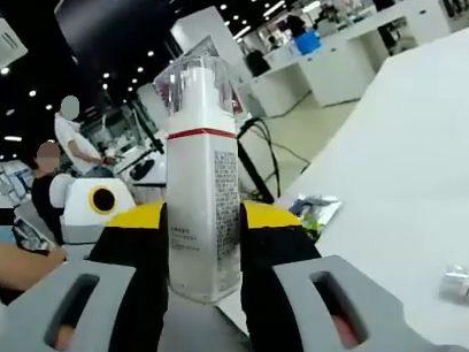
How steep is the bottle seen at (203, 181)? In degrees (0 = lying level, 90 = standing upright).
55°
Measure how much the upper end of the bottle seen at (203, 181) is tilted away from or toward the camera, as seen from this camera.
1° toward
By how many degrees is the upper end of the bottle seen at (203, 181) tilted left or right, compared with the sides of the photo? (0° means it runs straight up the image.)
1° left
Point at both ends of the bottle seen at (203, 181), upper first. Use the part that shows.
(200, 56) and (206, 303)
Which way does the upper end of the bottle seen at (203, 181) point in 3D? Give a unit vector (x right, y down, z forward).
x=-0.05, y=-1.00, z=0.01
